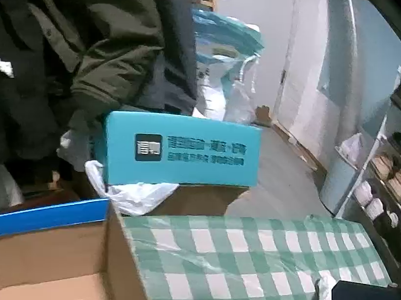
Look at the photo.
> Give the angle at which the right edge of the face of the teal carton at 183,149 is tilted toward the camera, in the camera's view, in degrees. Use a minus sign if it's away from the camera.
-28
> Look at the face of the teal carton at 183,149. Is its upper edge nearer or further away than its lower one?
Nearer.
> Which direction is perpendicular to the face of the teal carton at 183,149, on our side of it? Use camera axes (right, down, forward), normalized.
[0.51, 0.21, -0.83]
